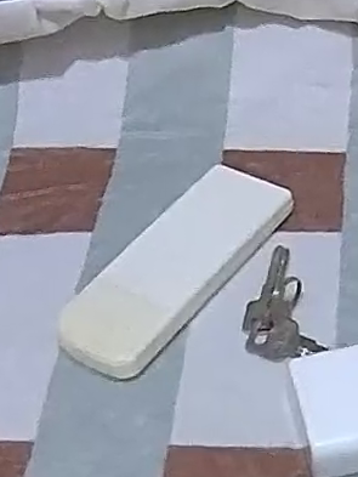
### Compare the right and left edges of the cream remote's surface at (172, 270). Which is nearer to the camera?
Right.

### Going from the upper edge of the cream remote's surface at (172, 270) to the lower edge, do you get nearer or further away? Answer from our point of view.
Nearer.

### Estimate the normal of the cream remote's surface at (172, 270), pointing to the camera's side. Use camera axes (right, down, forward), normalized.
(-0.10, -0.70, -0.71)

